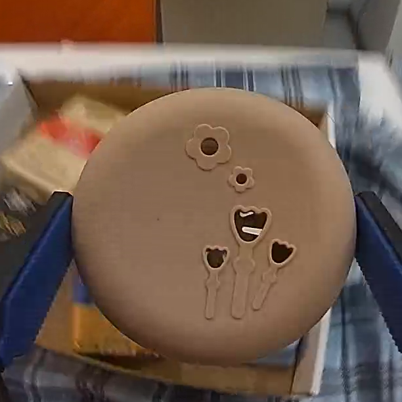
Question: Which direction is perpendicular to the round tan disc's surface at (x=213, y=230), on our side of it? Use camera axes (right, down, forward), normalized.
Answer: (-0.03, -0.27, -0.96)

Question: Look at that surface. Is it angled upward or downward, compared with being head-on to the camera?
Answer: upward

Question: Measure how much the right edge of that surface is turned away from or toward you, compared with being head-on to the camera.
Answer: 0°

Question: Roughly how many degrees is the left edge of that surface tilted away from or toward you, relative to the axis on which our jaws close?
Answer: 0°

